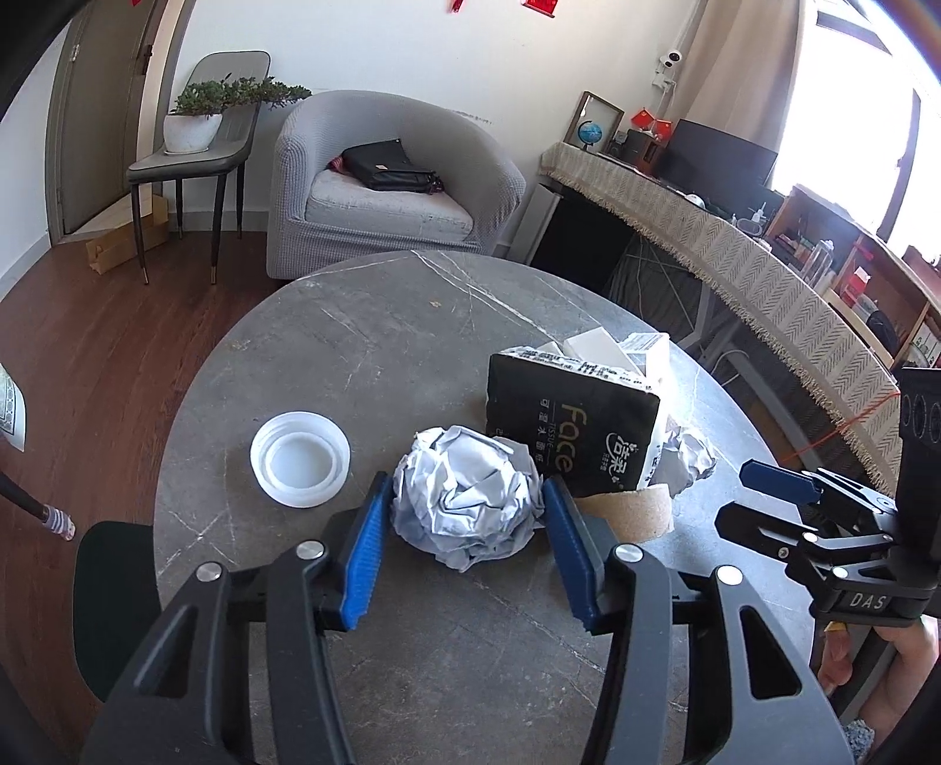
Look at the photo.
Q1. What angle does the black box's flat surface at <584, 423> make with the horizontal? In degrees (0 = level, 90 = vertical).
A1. 81 degrees

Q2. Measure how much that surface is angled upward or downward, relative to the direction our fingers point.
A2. downward by 2 degrees

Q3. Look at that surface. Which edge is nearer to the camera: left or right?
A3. the right edge

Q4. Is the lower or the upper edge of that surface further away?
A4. the lower edge

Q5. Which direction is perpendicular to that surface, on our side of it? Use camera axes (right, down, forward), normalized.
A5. (-0.58, 0.23, -0.78)

